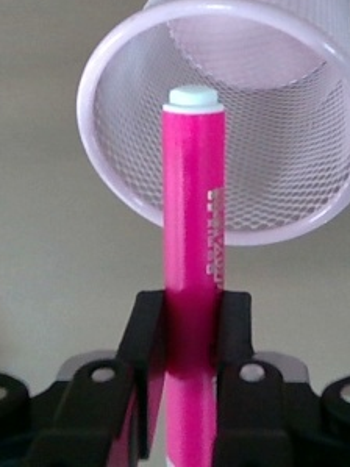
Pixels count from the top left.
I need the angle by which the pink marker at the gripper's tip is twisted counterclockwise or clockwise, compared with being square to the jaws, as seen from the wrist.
clockwise by 3 deg

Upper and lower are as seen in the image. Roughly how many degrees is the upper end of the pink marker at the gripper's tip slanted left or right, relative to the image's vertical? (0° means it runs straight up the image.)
right by 1 deg

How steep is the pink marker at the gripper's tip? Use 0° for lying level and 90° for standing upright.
24 deg

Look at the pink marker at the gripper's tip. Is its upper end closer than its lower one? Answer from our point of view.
yes

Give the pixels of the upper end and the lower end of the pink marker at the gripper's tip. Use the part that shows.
(195,86) and (187,466)

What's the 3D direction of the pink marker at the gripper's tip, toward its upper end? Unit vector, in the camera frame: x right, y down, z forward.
x=0.01, y=-0.93, z=-0.37

